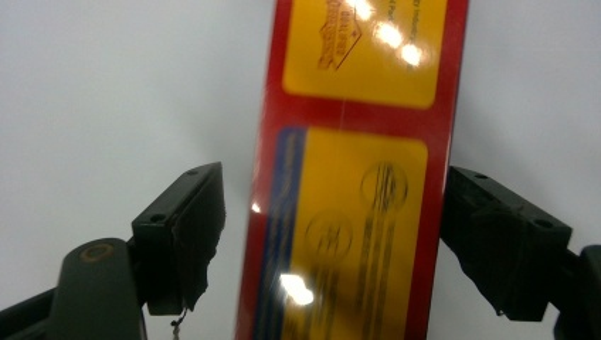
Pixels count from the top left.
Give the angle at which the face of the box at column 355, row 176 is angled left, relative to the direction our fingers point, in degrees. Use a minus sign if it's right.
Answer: 3
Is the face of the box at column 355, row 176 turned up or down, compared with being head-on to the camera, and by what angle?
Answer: Down by 2 degrees
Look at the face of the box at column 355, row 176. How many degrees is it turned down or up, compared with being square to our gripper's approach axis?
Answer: Up by 17 degrees
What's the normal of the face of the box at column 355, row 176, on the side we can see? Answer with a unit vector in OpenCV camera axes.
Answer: (-0.05, 0.02, -1.00)
